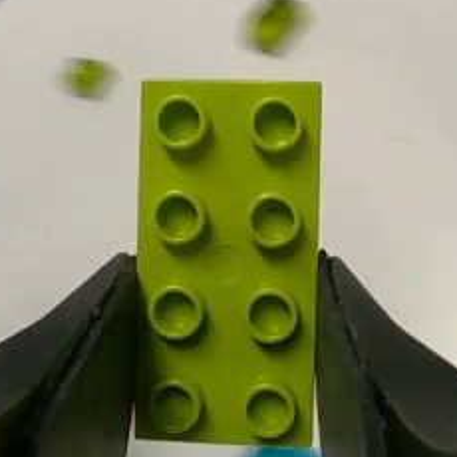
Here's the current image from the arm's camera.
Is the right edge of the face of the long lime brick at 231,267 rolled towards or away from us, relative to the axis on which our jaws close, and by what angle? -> Towards by 2 deg.
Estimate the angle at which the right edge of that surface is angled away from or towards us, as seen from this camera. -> Towards by 5 deg.
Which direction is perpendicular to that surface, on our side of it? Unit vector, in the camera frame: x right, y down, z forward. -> (-0.08, -0.03, -1.00)
